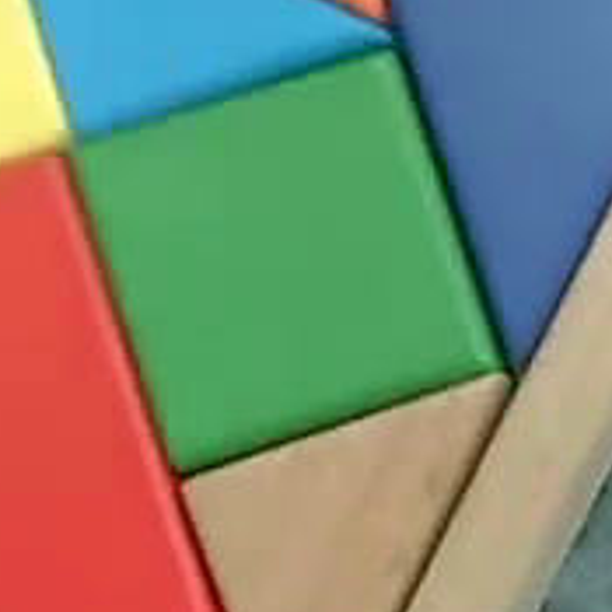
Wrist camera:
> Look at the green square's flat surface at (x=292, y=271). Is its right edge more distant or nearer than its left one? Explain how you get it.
Normal (right, down, forward): x=-0.38, y=-0.25, z=-0.89
Result: nearer
